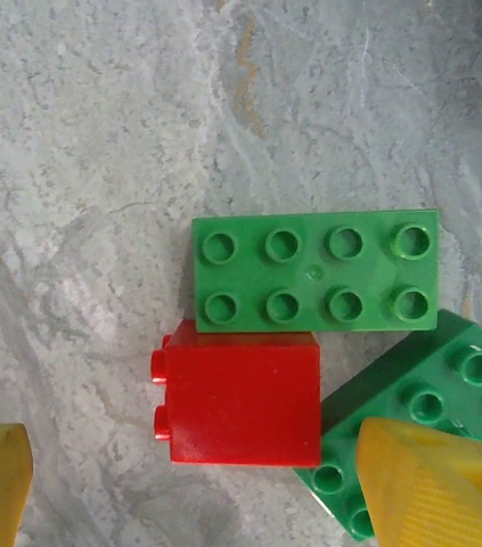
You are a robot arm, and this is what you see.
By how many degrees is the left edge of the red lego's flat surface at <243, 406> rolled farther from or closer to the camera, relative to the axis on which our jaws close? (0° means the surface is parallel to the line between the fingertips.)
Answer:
Farther from the camera by 8 deg.
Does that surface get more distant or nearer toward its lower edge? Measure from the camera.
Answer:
More distant.
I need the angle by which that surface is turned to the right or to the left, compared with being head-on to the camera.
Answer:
To the left by 1 deg.
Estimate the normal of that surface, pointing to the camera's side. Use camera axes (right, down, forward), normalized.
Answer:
(-0.02, 0.12, -0.99)
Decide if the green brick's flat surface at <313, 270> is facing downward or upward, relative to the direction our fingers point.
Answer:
Upward.
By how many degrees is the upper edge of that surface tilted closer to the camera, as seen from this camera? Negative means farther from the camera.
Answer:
5
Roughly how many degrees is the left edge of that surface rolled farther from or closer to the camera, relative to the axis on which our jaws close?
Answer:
Farther from the camera by 7 deg.
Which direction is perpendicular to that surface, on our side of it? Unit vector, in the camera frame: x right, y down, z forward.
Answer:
(-0.02, 0.10, -1.00)
